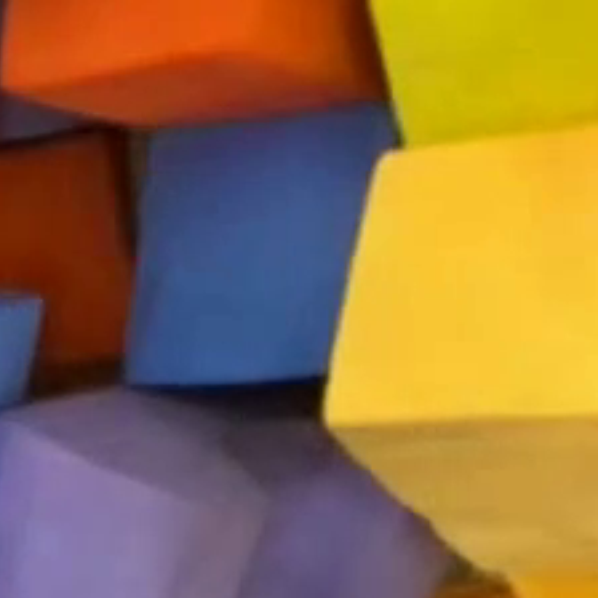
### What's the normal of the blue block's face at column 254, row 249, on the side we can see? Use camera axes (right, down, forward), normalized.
x=-0.35, y=0.13, z=-0.93

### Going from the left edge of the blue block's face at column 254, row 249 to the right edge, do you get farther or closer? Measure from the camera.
Closer.

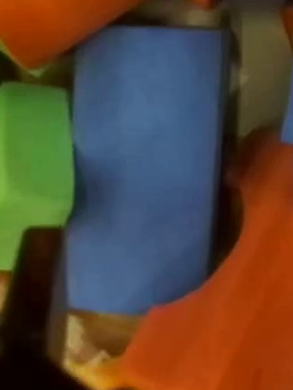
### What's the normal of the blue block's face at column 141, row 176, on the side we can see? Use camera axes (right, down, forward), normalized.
x=-0.29, y=0.16, z=-0.94

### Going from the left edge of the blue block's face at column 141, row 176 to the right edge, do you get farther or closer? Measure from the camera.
Closer.

